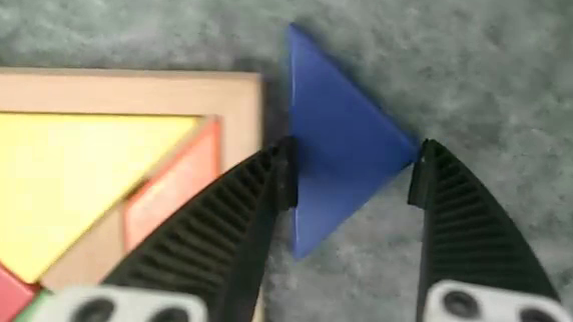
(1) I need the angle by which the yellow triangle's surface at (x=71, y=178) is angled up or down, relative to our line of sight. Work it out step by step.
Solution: Normal (right, down, forward): [-0.07, 0.38, -0.92]
Result: 26° down
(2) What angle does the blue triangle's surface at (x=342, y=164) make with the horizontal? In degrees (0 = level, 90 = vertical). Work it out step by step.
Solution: Normal (right, down, forward): [-0.09, 0.39, -0.92]
Up: [-0.06, 0.39, -0.92]
Result: 2°
